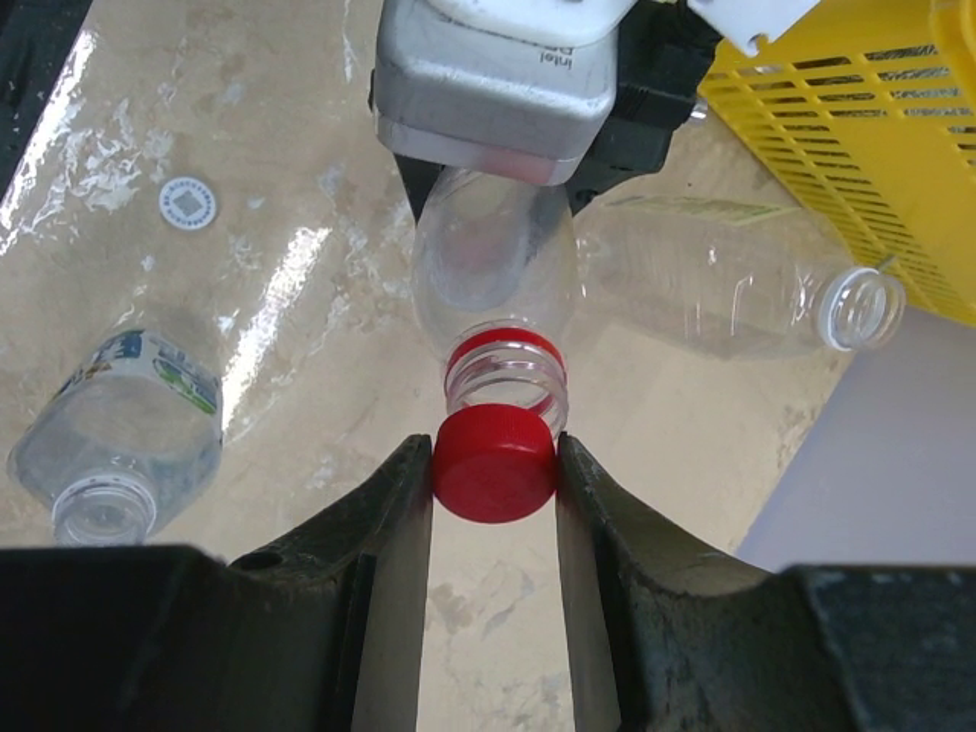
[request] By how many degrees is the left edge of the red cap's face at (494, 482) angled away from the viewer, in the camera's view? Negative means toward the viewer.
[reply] -5
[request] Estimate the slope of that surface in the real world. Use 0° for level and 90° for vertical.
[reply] 28°.
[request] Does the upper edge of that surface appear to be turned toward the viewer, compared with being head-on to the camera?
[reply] Yes.
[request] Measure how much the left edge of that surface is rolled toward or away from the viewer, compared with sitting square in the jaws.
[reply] Toward by 3°.
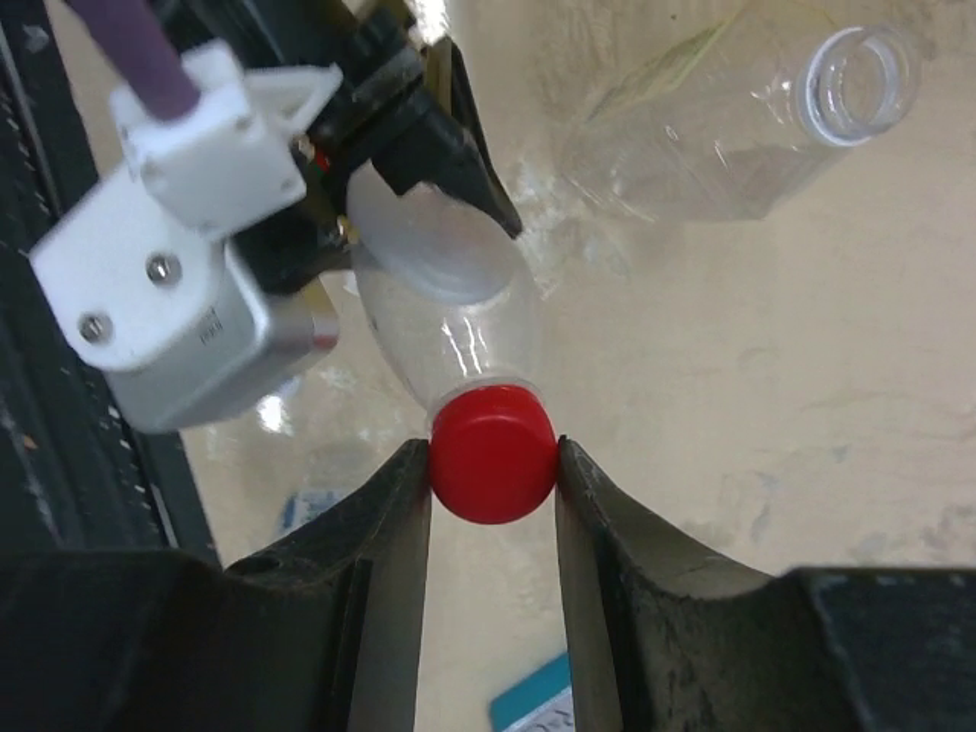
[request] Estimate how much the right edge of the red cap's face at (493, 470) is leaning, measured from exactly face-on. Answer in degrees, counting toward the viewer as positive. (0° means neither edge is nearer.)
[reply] -4
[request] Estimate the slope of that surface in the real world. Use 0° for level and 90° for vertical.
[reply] 9°.
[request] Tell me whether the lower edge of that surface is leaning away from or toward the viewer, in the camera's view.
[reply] Away.
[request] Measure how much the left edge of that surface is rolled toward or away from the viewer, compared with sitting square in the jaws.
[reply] Toward by 4°.
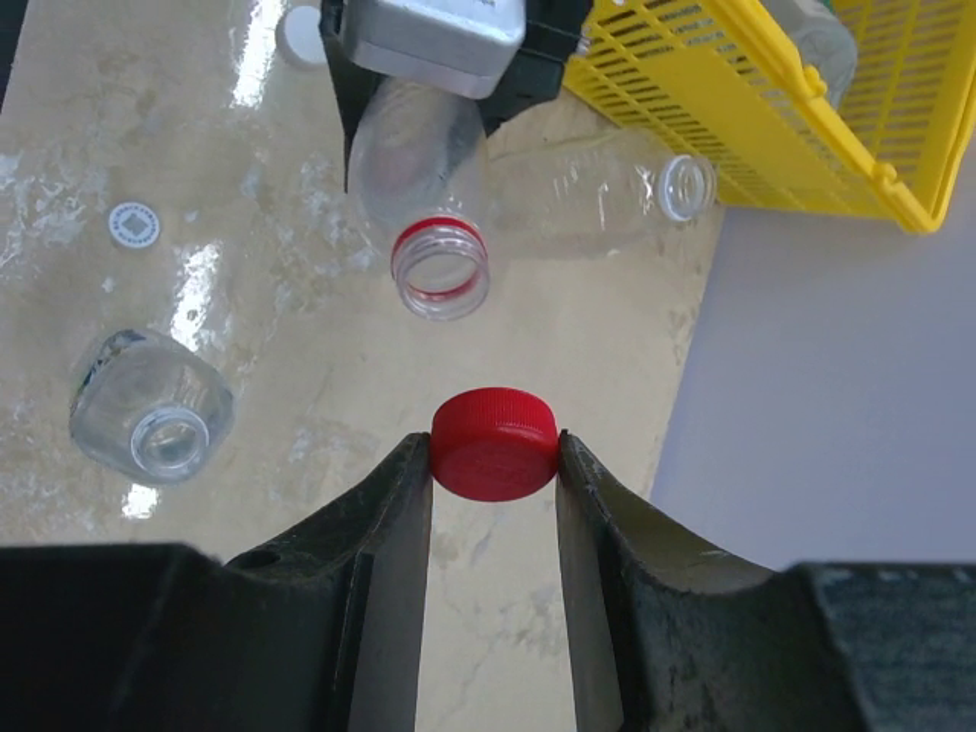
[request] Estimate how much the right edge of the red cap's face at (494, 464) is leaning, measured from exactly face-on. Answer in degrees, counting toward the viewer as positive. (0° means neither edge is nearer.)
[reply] -3
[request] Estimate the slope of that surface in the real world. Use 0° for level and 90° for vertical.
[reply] 46°.
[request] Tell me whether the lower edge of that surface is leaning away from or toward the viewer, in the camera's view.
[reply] Away.
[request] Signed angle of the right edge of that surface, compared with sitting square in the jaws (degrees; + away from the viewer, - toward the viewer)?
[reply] 2
